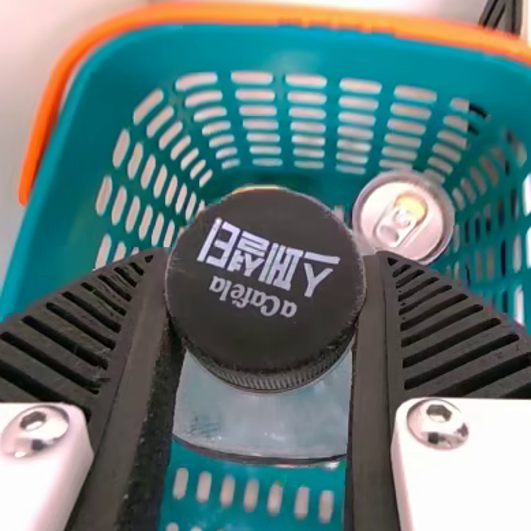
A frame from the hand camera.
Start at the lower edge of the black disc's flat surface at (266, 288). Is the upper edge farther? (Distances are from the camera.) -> yes
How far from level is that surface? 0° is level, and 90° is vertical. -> 11 degrees
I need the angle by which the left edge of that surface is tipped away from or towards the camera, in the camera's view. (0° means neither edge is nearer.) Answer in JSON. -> {"direction": "away", "degrees": 5}
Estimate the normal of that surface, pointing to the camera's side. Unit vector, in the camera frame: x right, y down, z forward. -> x=-0.09, y=-0.36, z=-0.93
